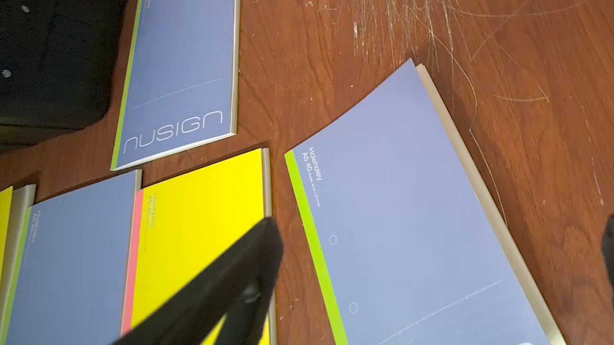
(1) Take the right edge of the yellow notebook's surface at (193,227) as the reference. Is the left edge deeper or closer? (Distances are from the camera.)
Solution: deeper
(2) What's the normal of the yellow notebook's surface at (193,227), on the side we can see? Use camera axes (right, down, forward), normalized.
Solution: x=-0.59, y=-0.02, z=-0.81
